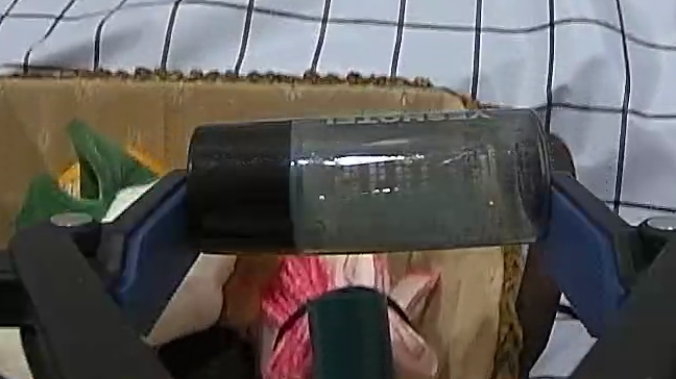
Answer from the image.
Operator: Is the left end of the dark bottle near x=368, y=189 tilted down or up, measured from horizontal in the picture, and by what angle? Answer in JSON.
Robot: {"direction": "down", "degrees": 3}
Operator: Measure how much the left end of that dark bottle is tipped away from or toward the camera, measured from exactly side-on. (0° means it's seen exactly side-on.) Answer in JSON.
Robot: {"direction": "away", "degrees": 3}
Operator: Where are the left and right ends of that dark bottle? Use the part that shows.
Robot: x=186, y=194 and x=550, y=176
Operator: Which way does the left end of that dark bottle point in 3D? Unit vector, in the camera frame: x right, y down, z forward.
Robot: (-0.99, 0.04, 0.10)
